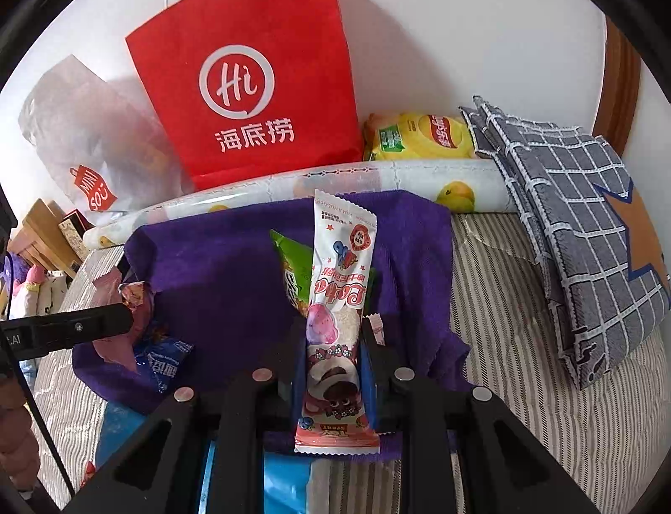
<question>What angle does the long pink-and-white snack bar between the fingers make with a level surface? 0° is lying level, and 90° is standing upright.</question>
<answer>23 degrees.</answer>
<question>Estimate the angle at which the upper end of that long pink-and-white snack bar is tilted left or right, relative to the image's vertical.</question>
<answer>Right by 4 degrees.</answer>
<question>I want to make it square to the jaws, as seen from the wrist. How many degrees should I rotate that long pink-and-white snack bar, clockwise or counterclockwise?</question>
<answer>Turn it counterclockwise by 5 degrees.</answer>
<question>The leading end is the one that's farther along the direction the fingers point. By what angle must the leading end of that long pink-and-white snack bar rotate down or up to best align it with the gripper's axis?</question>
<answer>Turn it down by 59 degrees.</answer>
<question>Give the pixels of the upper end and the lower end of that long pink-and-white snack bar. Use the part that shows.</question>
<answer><345, 191> and <326, 454></answer>
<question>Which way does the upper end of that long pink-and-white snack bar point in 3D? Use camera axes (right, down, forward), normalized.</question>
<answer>(0.07, -0.95, 0.29)</answer>
